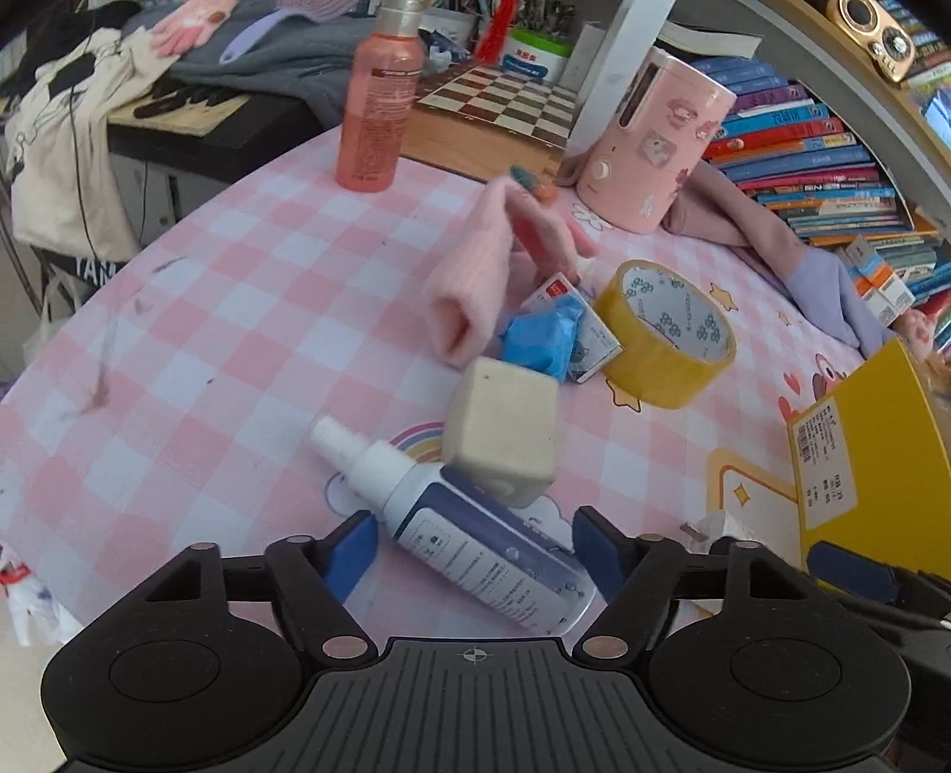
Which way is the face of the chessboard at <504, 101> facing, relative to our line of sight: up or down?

up

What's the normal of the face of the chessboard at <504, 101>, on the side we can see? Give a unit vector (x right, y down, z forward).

[0.26, -0.57, -0.78]

